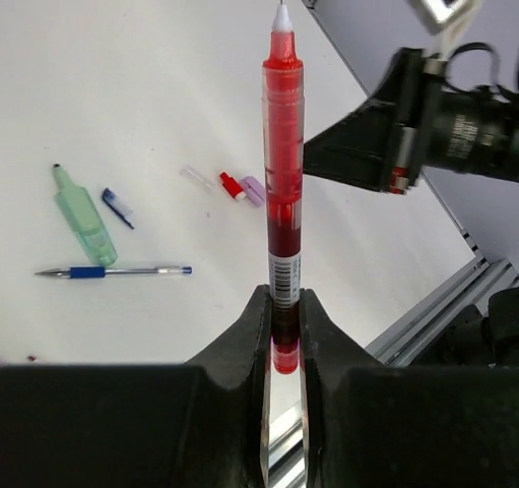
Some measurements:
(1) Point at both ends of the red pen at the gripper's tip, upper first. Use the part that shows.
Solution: (282, 1) and (285, 373)
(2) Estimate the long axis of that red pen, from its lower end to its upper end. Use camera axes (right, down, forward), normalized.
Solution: (-0.04, -0.85, -0.53)
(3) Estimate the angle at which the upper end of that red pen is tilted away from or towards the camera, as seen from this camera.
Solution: 31 degrees towards.
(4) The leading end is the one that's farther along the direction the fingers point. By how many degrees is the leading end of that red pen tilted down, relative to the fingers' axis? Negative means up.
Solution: -73
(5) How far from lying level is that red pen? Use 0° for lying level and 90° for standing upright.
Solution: 50 degrees.
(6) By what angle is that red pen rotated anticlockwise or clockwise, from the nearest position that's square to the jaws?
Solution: 0 degrees.
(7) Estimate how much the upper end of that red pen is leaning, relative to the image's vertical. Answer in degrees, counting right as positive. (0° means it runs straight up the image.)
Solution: -1
